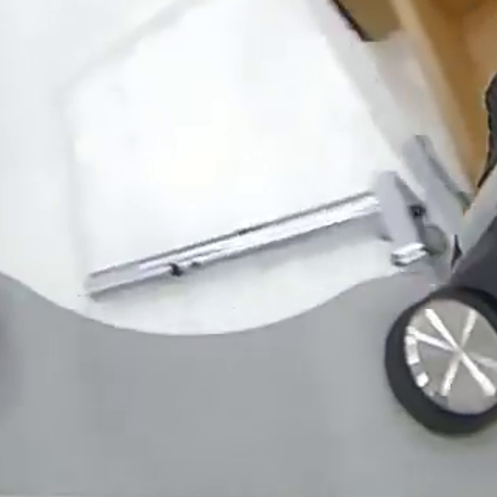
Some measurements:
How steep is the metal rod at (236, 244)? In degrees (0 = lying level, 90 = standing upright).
1°
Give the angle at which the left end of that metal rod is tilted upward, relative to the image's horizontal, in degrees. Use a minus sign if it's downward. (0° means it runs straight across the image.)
-16
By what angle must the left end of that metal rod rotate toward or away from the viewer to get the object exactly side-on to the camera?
Turn it 29° toward the viewer
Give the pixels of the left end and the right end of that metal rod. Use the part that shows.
(86, 287) and (378, 202)
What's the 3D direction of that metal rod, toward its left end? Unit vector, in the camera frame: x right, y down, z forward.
x=-0.86, y=0.22, z=0.46
